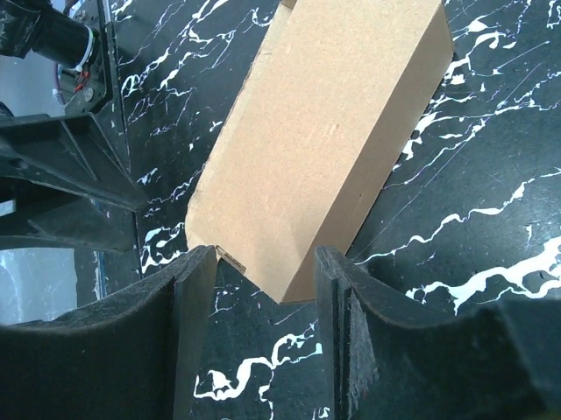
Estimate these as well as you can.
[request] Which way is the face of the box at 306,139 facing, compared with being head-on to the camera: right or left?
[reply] left
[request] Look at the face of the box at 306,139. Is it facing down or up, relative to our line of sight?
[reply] up
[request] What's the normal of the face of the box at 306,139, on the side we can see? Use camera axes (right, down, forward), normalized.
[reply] x=-0.55, y=-0.15, z=-0.82
